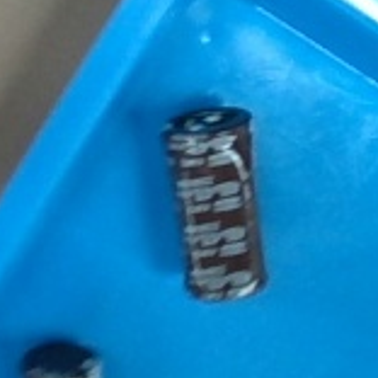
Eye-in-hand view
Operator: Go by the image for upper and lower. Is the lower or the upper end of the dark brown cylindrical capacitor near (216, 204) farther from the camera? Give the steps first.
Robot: Ends: upper (204, 109); lower (228, 298)
Axis, lower to upper (right, down, forward): (-0.14, -0.92, -0.35)
Result: lower
